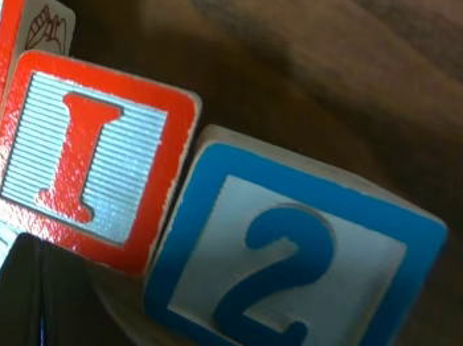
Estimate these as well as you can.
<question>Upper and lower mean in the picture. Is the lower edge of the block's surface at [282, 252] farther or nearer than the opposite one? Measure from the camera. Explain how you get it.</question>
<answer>Normal (right, down, forward): [0.05, 0.16, -0.99]
Result: Farther</answer>
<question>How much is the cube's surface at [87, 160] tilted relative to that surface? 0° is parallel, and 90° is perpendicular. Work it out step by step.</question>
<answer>Normal (right, down, forward): [0.05, 0.16, -0.99]
Other normal: [0.05, 0.16, -0.99]
Result: 0°</answer>
